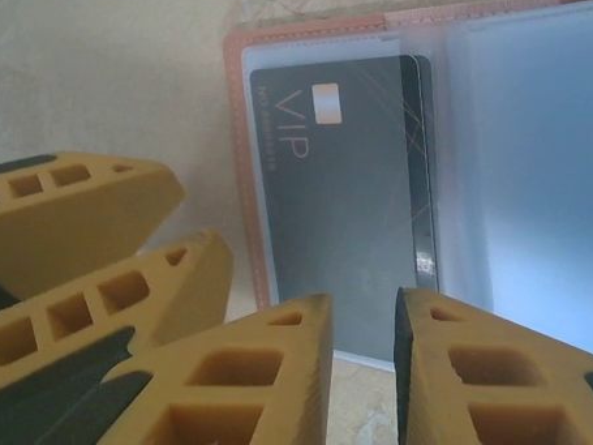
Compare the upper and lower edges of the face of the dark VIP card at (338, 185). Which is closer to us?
Upper.
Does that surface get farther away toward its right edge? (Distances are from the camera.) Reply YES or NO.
NO
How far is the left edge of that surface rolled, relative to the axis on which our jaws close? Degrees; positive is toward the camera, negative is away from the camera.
-30
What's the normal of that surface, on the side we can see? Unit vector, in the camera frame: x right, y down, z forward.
x=-0.61, y=0.31, z=-0.72
